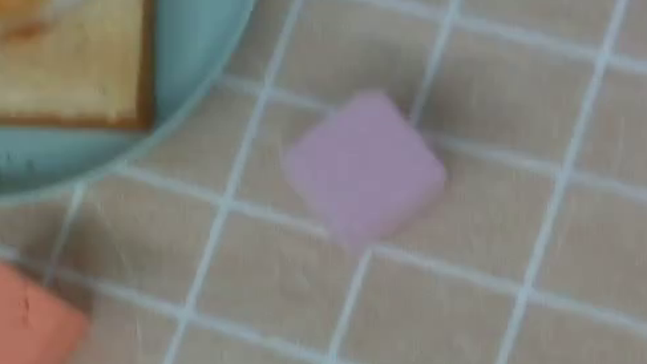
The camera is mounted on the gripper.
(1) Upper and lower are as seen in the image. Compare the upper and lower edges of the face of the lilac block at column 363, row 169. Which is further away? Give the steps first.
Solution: Normal (right, down, forward): (-0.04, -0.23, -0.97)
Result: Upper.
